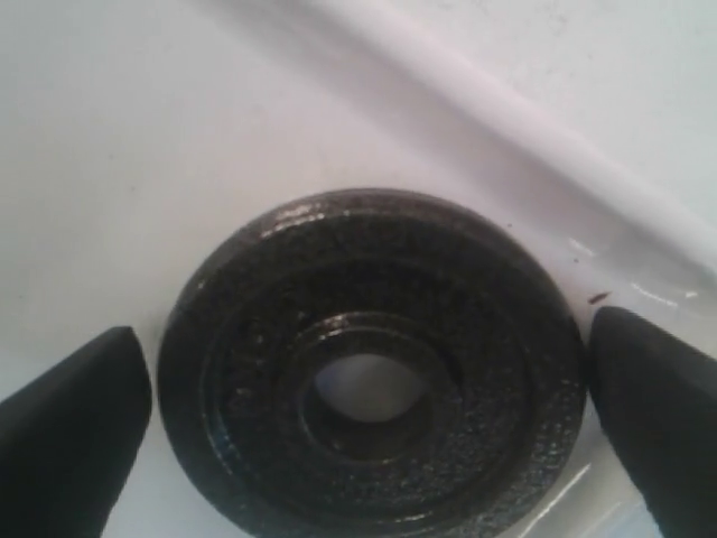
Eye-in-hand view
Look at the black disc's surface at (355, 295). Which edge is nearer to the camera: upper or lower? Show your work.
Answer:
Normal (right, down, forward): [0.02, 0.33, -0.94]
Result: upper
